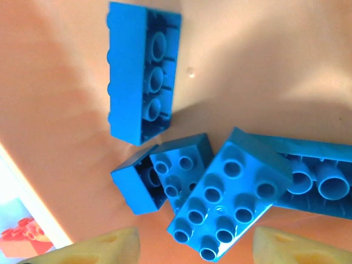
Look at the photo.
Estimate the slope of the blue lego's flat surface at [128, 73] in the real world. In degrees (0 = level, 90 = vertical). 1°
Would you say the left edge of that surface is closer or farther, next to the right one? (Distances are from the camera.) farther
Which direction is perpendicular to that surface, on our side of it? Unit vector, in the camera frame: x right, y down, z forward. x=-0.37, y=0.31, z=-0.88
